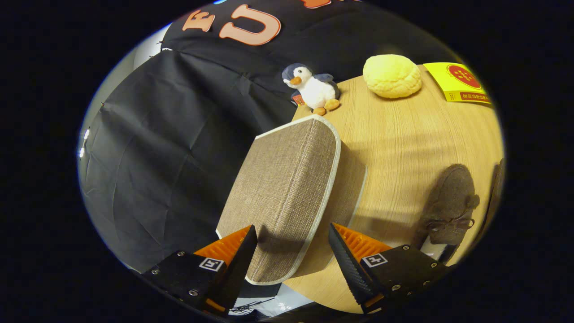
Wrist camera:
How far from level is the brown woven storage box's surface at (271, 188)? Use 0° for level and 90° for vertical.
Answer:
3°
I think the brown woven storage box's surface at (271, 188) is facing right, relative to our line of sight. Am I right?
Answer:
No
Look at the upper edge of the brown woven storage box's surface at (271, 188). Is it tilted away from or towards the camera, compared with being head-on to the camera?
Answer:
Away
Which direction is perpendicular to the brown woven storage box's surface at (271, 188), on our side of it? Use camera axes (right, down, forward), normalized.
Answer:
(-0.75, -0.41, -0.53)
